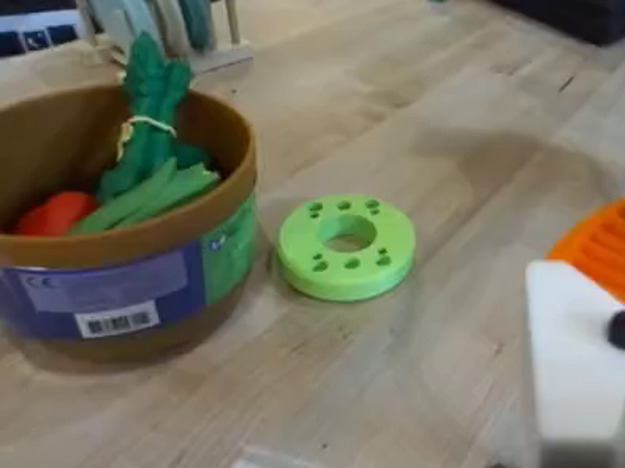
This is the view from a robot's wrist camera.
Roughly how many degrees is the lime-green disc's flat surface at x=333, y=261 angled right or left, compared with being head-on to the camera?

2° left

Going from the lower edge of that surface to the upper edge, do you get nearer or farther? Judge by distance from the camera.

farther

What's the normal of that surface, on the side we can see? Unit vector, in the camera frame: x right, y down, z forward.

(-0.05, -0.74, -0.67)

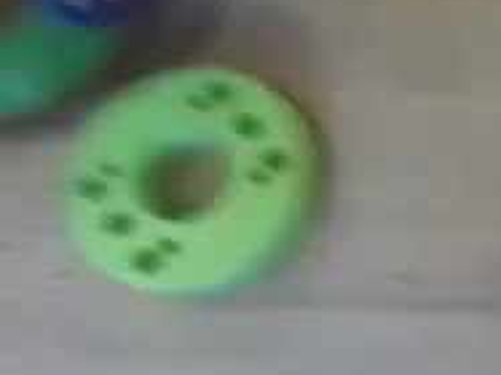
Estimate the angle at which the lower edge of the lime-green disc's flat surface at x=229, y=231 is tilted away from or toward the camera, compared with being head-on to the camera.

12° toward the camera

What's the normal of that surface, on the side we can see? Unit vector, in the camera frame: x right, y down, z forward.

(-0.44, -0.22, -0.87)

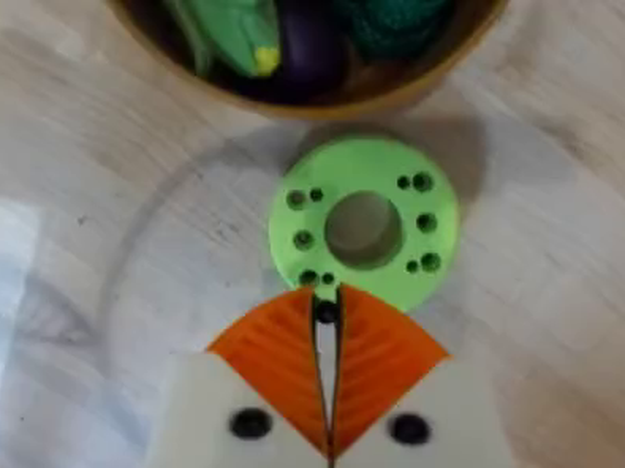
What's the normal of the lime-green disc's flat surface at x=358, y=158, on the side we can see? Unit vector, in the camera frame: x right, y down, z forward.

(0.03, 0.13, -0.99)

